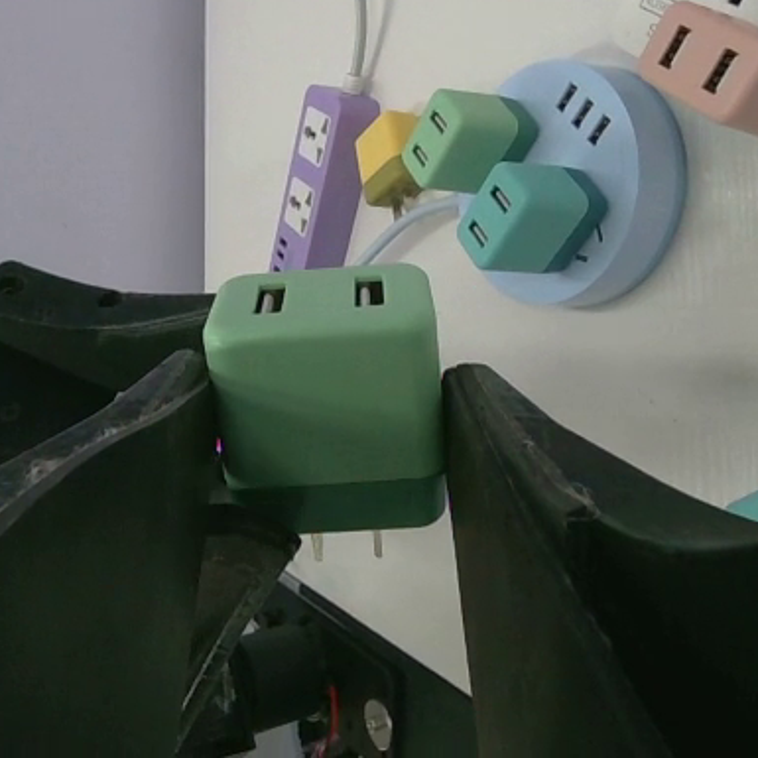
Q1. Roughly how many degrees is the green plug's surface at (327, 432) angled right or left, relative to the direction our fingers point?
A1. 1° left

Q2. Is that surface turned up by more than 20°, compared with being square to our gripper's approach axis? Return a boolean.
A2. True

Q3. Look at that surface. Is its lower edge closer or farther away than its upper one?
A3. Farther away

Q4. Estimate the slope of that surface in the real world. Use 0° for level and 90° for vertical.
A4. 60°

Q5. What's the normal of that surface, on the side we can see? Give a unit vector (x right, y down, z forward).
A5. x=0.02, y=0.48, z=-0.88

